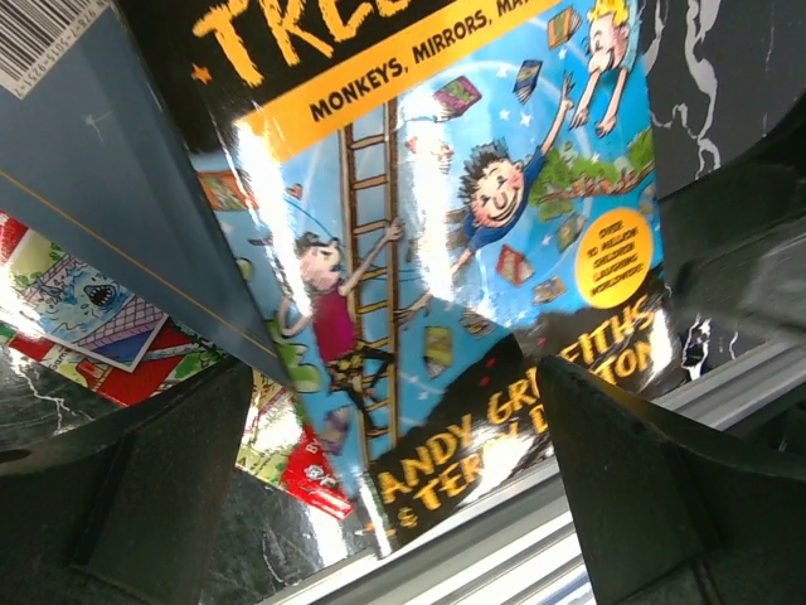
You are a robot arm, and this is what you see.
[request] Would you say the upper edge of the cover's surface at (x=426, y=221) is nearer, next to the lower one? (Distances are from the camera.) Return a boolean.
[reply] True
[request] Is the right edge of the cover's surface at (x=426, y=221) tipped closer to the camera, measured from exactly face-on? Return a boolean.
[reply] False
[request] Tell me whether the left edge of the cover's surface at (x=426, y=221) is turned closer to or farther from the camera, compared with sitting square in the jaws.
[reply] Closer to the camera.
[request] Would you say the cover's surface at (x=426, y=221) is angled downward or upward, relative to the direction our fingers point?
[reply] Upward.
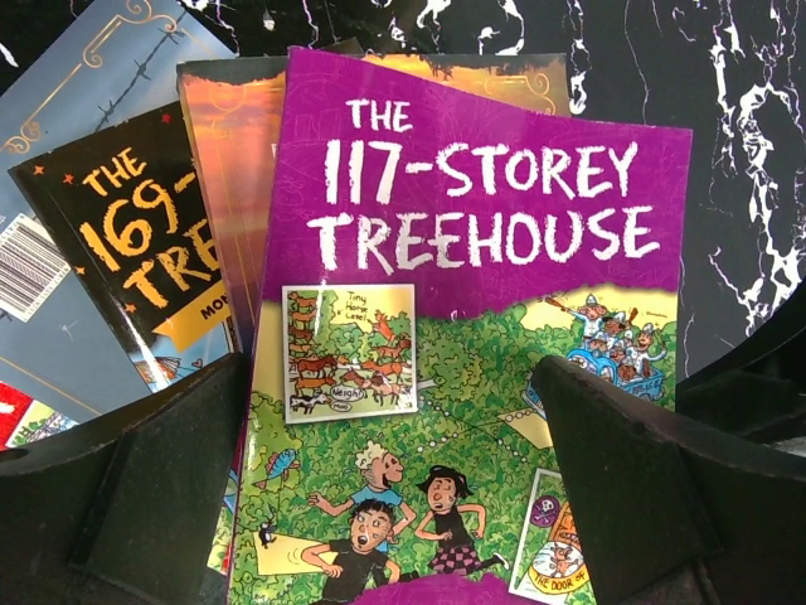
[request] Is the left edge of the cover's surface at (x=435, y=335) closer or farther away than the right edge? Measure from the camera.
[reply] Closer.
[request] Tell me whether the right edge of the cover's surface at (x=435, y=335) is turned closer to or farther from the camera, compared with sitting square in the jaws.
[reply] Farther from the camera.
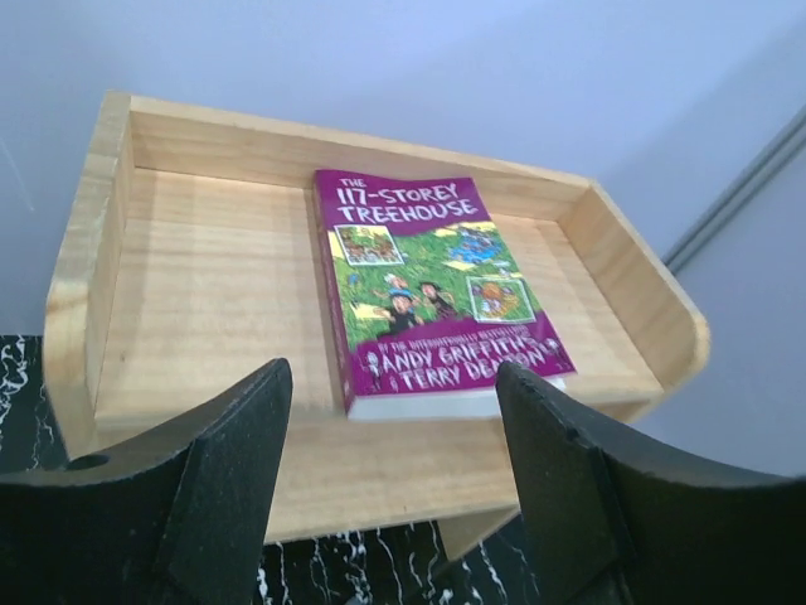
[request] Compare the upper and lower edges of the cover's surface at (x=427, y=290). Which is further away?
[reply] The upper edge.
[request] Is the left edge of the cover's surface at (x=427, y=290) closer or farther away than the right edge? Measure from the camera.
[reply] Closer.
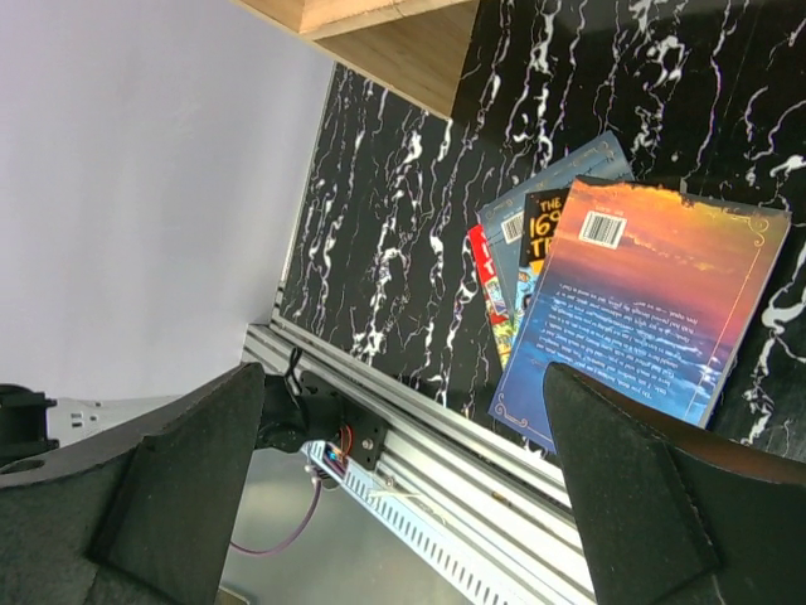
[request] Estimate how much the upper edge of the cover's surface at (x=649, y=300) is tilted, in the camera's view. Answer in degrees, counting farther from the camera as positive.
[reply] 8
